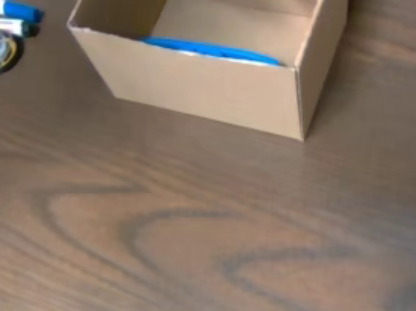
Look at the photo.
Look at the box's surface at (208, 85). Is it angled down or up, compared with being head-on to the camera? Down.
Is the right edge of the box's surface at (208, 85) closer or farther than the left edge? Closer.
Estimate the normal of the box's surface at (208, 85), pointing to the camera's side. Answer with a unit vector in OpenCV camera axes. [-0.33, 0.87, -0.36]
